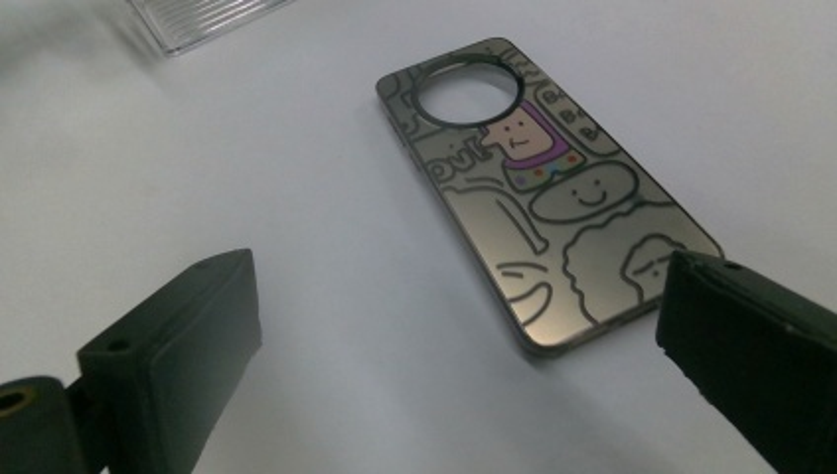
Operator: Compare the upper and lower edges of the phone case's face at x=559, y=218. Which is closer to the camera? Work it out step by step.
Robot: Normal (right, down, forward): (-0.13, -0.53, -0.84)
Result: lower
